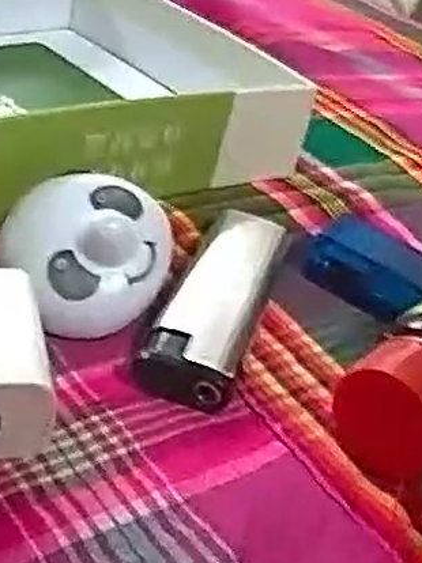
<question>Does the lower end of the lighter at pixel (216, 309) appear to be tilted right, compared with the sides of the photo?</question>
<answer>No.</answer>
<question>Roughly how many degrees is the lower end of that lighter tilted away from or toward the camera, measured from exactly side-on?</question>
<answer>Toward by 54°.</answer>
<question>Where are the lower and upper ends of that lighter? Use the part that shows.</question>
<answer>(167, 404) and (265, 214)</answer>
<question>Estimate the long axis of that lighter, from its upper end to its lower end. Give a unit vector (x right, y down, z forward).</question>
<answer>[-0.28, 0.51, -0.81]</answer>
